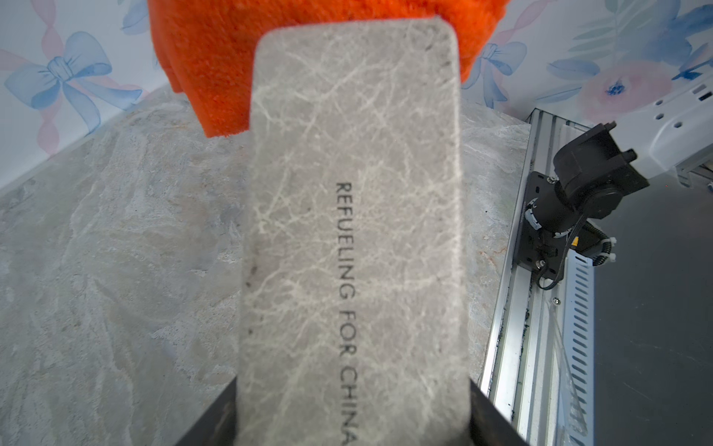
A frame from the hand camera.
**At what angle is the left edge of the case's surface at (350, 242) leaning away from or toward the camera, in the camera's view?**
away from the camera by 4 degrees

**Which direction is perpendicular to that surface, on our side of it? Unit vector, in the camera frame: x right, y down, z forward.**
(-0.04, -0.14, -0.99)

